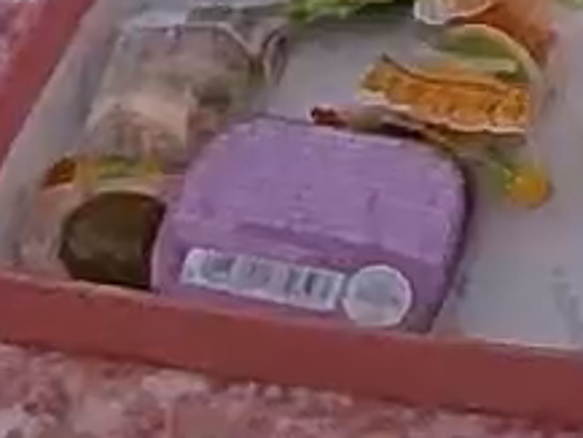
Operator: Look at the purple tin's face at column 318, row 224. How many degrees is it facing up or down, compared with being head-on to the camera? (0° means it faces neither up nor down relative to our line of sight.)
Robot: 32 degrees up.
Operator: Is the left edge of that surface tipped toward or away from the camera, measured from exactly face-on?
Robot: Away from the camera.
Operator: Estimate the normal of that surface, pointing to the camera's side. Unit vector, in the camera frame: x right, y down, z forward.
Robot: [-0.19, -0.53, -0.83]
